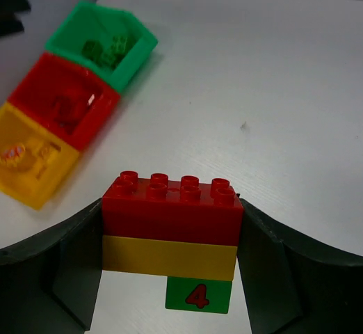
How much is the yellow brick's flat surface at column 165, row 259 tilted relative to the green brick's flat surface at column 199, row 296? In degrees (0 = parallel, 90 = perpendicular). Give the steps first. Normal (right, down, forward): (-0.06, 0.21, -0.98)
Other normal: (-0.05, 0.22, -0.97)
Result: 1°
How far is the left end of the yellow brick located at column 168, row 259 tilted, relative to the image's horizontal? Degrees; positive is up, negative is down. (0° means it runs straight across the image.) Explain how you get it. Ends: left column 100, row 254; right column 236, row 264
Result: 4
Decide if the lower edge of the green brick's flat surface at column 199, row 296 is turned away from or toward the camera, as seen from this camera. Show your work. Normal (right, down, forward): (-0.05, 0.22, -0.97)
Result: away from the camera
